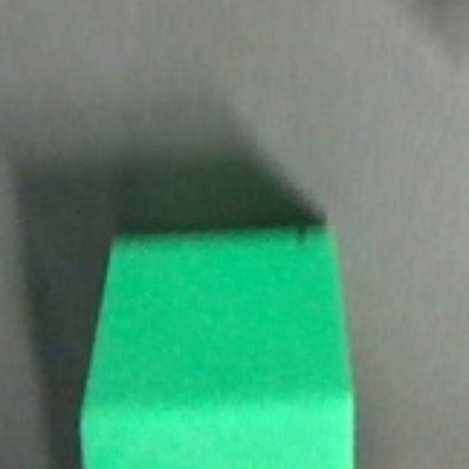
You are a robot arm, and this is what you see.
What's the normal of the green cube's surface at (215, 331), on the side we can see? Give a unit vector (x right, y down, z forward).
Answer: [-0.01, -0.77, -0.63]
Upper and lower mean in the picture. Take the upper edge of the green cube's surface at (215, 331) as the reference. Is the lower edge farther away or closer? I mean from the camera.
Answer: Closer
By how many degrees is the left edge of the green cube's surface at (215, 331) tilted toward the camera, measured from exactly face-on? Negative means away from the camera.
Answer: -2
